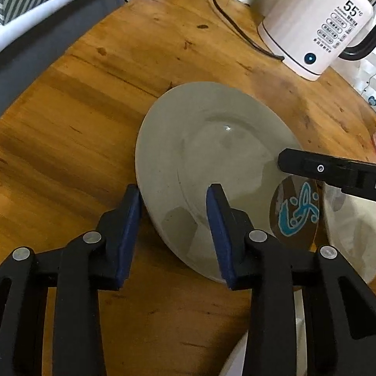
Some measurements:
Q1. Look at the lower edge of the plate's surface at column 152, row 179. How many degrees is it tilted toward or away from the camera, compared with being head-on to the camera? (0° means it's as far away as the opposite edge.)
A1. toward by 22°

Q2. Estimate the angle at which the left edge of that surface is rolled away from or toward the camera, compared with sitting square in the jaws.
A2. toward by 26°

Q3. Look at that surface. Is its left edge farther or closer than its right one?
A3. closer

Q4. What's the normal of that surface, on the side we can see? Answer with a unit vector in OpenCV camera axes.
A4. (0.50, -0.33, -0.80)

